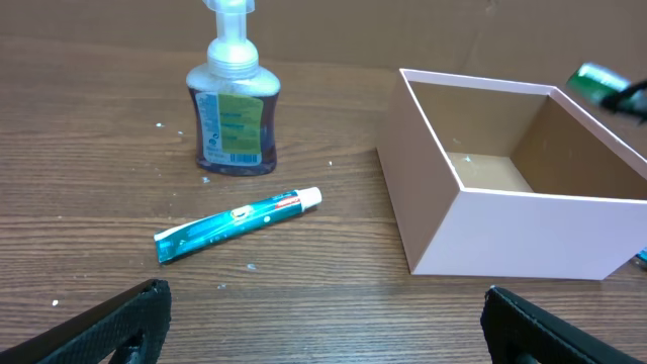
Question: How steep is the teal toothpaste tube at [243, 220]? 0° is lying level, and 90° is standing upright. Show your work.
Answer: Ends: left [155, 250]; right [320, 194]
Axis, right to left (right, down, forward): (-0.88, 0.28, -0.37)
Up: (0.13, -0.73, -0.67)
Result: 4°.

